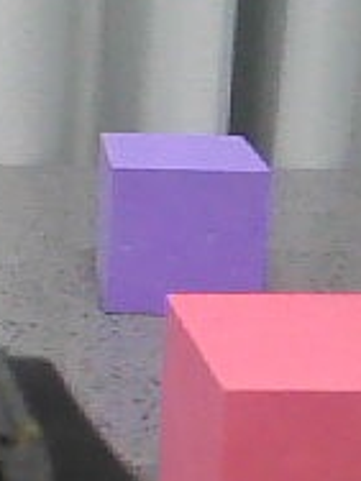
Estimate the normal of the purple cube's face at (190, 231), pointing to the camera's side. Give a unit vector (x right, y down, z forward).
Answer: (0.14, 0.31, -0.94)
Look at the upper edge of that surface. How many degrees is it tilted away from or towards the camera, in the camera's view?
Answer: 18° towards
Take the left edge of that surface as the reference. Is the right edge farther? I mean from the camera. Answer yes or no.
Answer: Yes
